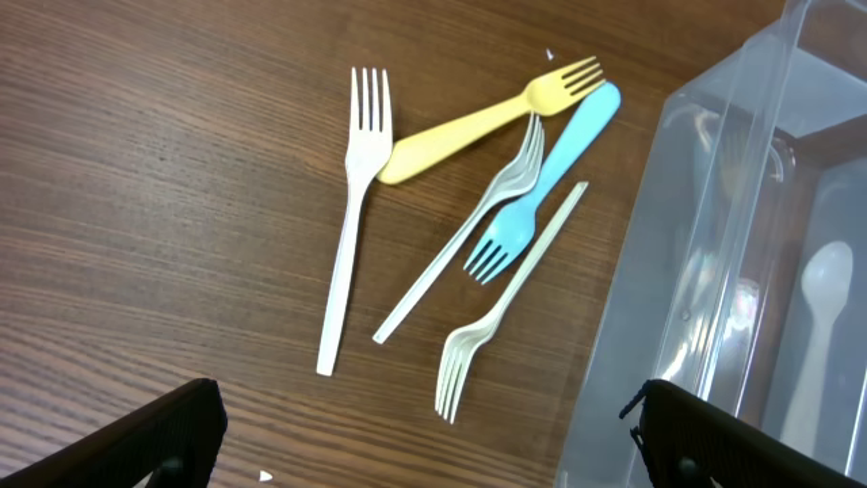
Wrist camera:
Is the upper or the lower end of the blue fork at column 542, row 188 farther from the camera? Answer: the upper end
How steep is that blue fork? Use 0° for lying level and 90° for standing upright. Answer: 2 degrees
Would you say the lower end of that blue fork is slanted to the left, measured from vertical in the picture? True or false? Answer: true
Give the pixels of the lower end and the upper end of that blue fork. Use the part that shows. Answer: column 477, row 279 and column 614, row 85
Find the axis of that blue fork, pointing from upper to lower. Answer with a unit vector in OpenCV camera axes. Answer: (-0.59, 0.78, -0.23)
